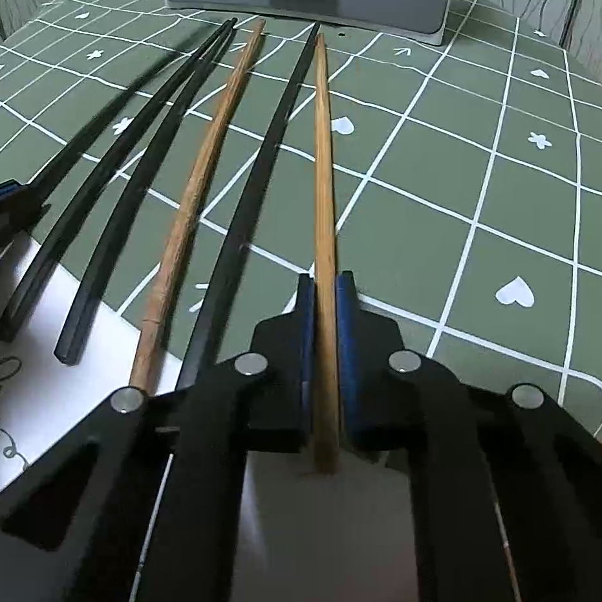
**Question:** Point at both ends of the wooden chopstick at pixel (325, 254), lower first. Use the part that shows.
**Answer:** (328, 473) and (321, 33)

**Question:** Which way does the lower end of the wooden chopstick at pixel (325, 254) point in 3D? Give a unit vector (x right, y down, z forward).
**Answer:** (-0.02, 0.88, -0.48)

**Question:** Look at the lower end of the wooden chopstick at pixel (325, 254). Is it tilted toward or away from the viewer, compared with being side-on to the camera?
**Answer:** Toward.

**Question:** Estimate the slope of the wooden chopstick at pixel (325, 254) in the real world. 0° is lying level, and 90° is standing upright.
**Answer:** 1°.

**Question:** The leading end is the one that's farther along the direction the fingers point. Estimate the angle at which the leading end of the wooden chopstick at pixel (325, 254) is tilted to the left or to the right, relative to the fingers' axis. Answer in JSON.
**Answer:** {"direction": "none", "degrees": 0}

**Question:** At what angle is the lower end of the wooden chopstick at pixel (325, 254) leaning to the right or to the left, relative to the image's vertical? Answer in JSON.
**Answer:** {"direction": "right", "degrees": 1}

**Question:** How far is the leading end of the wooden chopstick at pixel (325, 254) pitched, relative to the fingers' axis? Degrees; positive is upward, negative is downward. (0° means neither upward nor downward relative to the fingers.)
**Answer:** 31

